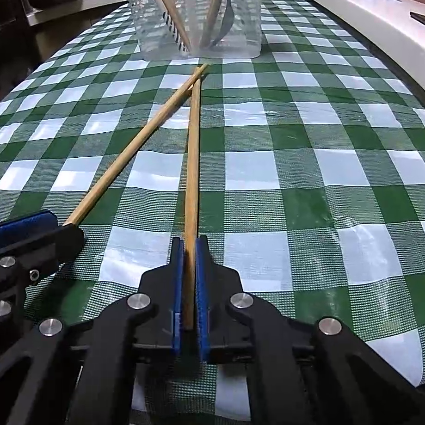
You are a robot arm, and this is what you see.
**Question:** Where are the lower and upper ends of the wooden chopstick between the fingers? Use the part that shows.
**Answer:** <188, 329> and <195, 79>

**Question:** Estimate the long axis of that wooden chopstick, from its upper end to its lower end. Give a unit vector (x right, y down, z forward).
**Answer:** (0.03, 0.79, -0.62)

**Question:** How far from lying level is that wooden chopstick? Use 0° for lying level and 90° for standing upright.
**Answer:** 1 deg.

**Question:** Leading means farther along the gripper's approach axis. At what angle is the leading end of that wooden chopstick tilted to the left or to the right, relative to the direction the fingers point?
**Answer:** Right by 2 deg.

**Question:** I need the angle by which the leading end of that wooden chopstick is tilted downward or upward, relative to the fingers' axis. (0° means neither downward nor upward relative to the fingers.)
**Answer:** Up by 30 deg.

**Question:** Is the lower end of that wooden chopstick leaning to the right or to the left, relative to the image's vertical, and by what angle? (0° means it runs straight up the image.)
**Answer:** Left by 2 deg.

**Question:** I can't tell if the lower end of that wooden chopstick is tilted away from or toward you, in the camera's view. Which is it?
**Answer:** Toward.

